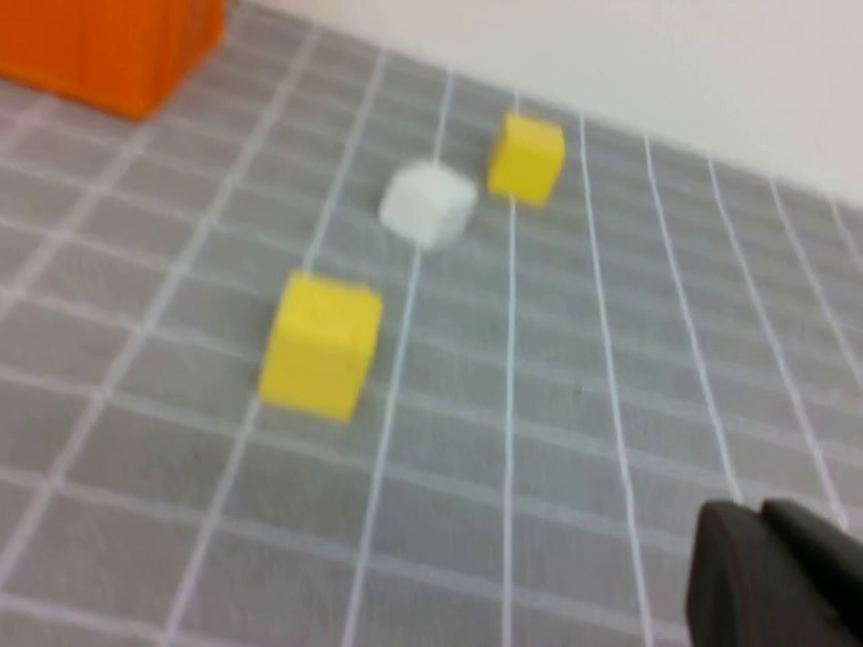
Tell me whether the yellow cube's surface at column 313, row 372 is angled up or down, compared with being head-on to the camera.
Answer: down
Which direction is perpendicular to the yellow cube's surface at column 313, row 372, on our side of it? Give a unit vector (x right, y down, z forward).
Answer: (-0.05, 0.62, -0.78)
